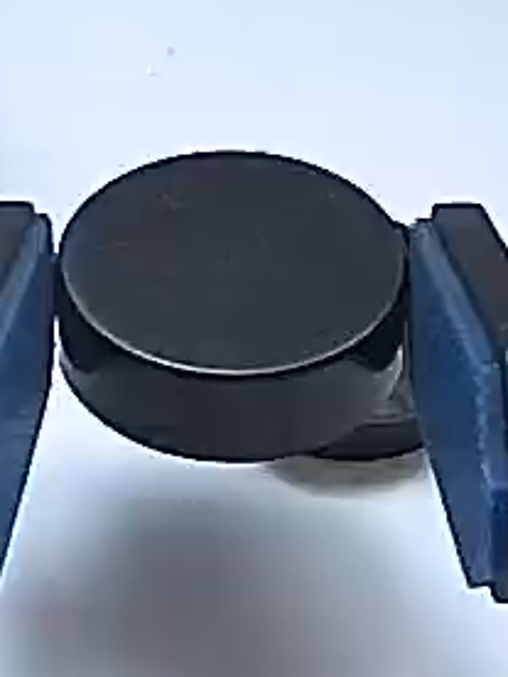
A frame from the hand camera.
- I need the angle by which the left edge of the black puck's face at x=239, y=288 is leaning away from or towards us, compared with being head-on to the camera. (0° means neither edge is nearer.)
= 2 deg towards.
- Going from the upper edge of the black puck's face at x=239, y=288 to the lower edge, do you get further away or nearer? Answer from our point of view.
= Nearer.
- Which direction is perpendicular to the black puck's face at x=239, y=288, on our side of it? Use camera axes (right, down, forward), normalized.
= x=0.04, y=-0.61, z=-0.79
